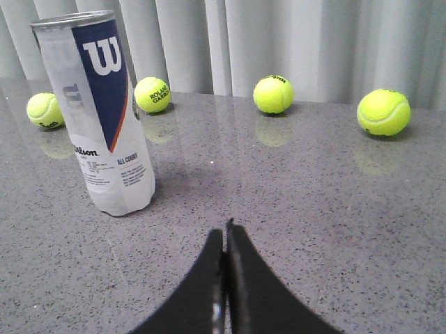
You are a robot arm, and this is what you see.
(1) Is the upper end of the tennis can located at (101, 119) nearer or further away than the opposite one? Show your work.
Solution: Ends: upper (69, 14); lower (129, 213)
Axis, lower to upper (right, down, forward): [-0.07, -0.81, -0.58]
Result: Nearer.
